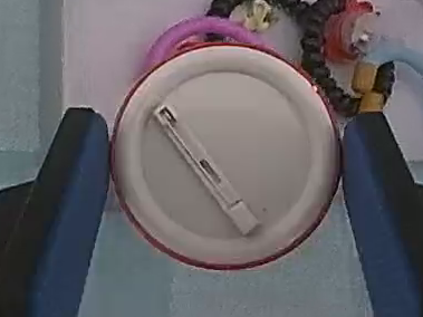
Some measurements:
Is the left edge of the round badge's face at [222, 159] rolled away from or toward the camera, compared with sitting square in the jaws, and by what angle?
0 degrees
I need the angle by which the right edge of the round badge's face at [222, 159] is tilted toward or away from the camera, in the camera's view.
1 degree away from the camera
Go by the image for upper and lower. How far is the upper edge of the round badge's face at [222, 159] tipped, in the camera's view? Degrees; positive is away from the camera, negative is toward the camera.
1
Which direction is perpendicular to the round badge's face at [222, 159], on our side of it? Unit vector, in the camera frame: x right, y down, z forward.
[0.01, -0.02, -1.00]
